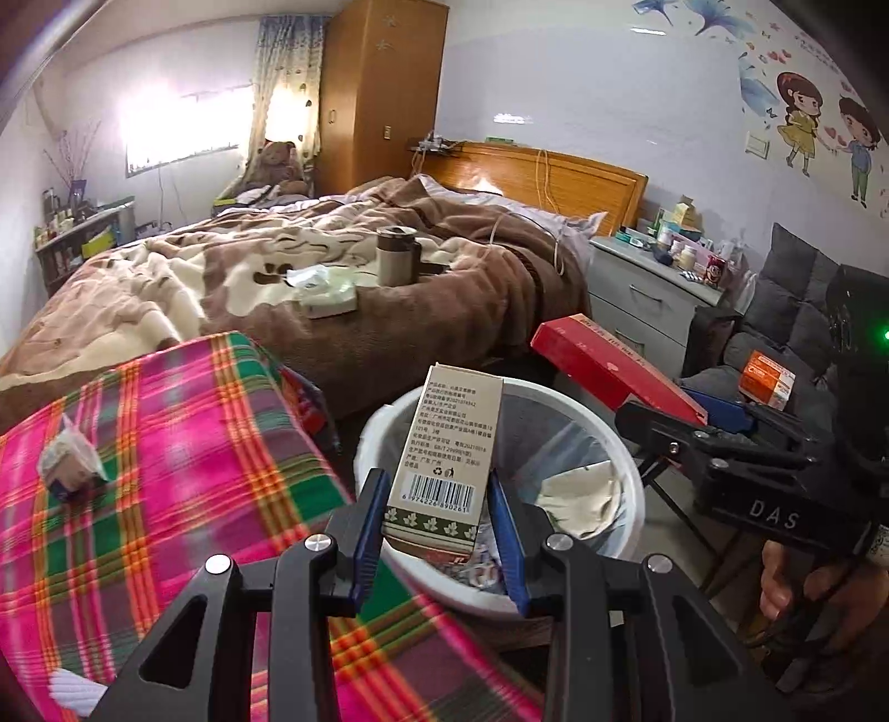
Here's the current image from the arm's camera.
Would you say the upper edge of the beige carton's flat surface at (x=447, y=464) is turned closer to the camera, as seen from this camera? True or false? False.
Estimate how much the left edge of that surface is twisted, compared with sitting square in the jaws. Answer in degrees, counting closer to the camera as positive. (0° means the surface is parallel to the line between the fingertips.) 0
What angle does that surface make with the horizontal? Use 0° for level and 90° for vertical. 19 degrees.
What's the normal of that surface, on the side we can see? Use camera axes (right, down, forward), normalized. (0.02, -0.63, -0.78)
